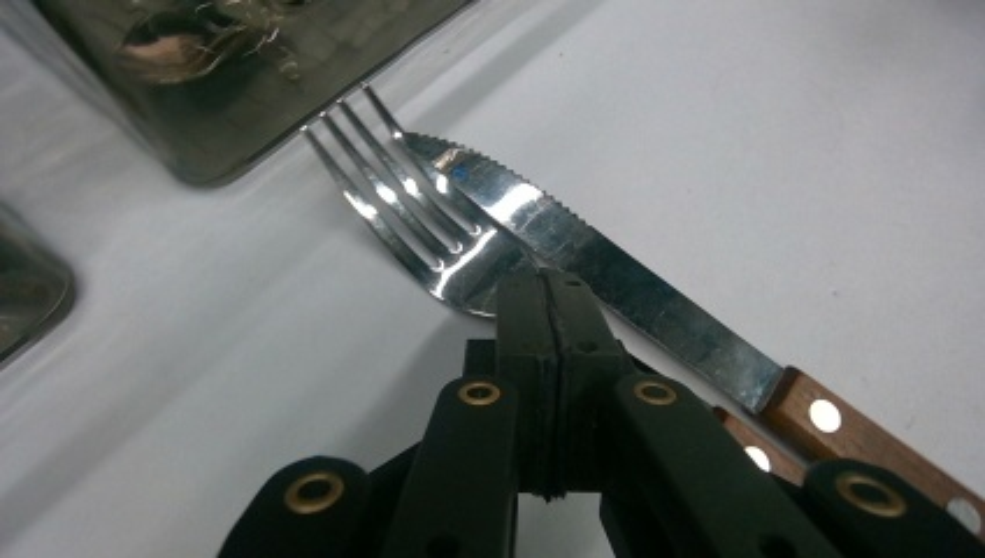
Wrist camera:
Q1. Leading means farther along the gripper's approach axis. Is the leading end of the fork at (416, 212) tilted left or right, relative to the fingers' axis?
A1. left

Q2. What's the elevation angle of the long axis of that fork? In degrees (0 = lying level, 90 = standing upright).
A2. 1 degree

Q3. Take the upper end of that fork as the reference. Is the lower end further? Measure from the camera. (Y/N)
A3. N

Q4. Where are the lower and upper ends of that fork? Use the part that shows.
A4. (505, 302) and (317, 113)

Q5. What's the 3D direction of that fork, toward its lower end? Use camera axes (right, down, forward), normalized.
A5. (0.68, 0.67, -0.29)

